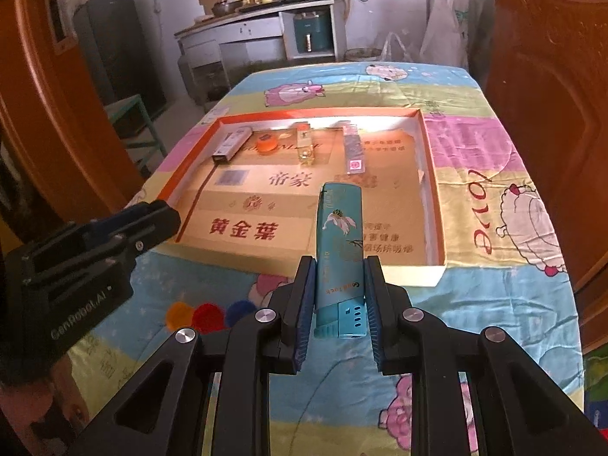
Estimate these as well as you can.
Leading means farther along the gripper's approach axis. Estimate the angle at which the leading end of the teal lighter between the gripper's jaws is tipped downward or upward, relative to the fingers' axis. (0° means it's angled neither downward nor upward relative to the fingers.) 41° up
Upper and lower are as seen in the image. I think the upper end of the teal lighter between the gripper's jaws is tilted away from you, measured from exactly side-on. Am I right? yes
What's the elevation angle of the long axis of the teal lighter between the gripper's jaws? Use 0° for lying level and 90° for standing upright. 10°
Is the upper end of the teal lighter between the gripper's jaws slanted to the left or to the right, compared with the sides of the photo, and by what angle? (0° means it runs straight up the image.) 1° left
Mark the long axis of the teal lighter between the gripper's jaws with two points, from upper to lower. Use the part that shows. (338,182) and (340,337)
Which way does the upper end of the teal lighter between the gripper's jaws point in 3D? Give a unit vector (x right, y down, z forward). (0.05, -0.89, 0.46)
